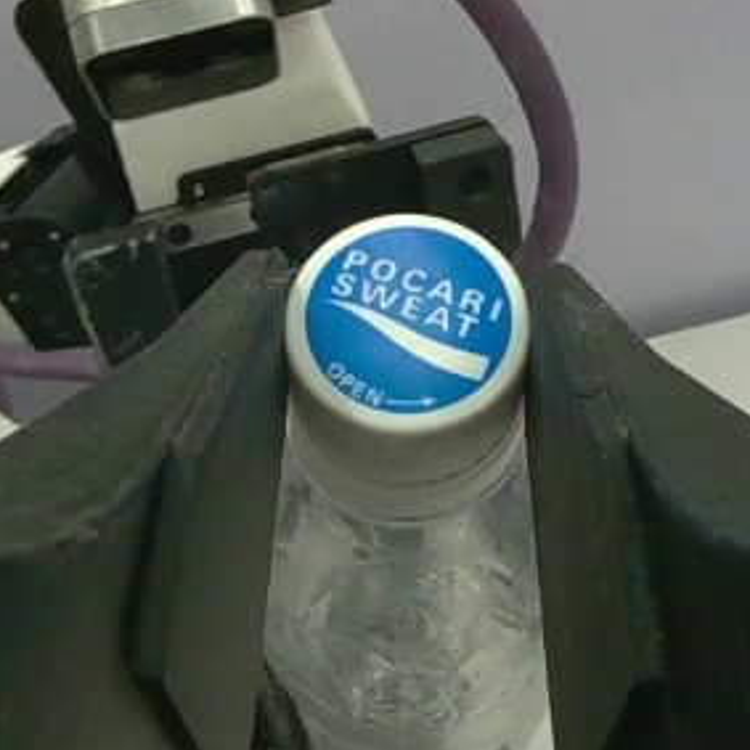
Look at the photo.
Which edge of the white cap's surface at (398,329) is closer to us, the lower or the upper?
lower
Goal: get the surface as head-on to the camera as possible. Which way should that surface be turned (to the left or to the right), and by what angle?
turn it right by 3 degrees
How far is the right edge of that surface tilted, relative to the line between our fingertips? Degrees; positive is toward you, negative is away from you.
2
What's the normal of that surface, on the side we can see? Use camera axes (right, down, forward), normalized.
(-0.07, -0.40, -0.92)
